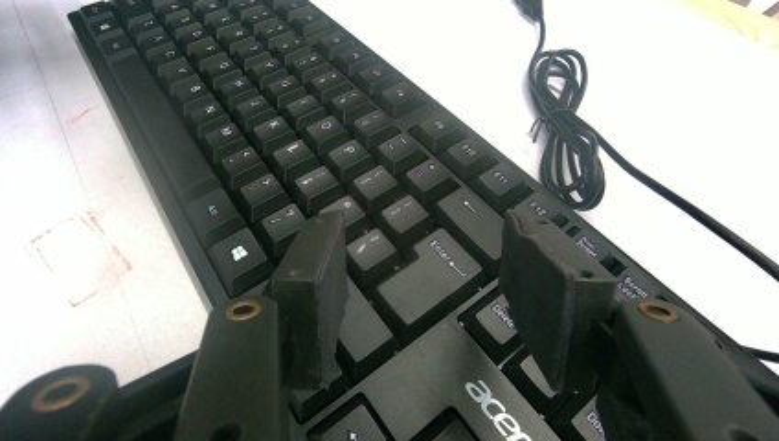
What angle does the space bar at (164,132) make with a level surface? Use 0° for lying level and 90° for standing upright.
0°
